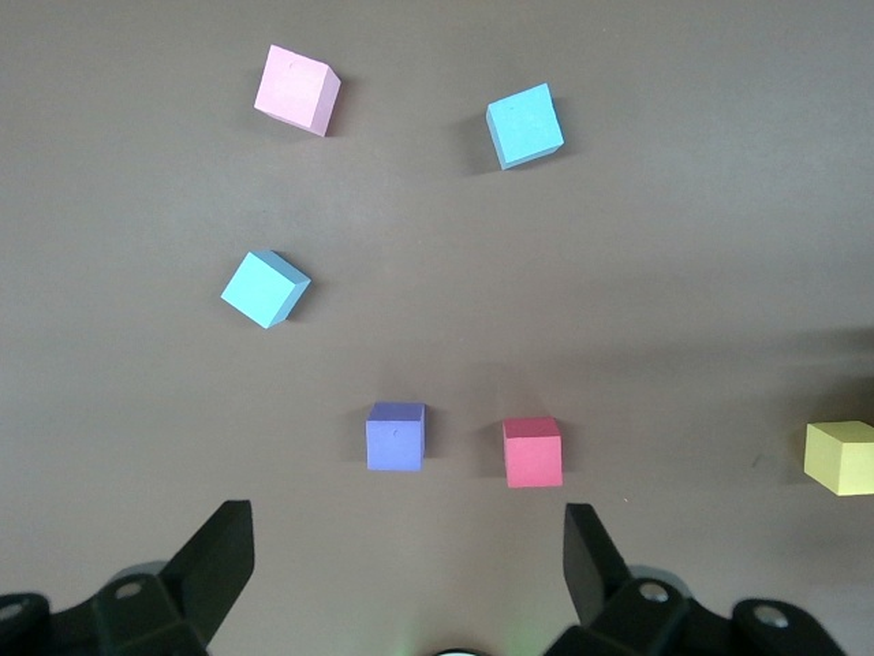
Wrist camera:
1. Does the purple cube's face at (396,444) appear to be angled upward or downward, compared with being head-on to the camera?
Down
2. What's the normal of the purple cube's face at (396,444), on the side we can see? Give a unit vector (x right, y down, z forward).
[-0.06, 0.17, -0.98]
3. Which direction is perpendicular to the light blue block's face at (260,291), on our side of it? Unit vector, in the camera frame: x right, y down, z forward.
[-0.05, 0.18, -0.98]
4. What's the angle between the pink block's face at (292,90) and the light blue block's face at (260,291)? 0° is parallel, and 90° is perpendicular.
1°
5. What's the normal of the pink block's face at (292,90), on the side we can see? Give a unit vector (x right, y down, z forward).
[-0.06, 0.19, -0.98]
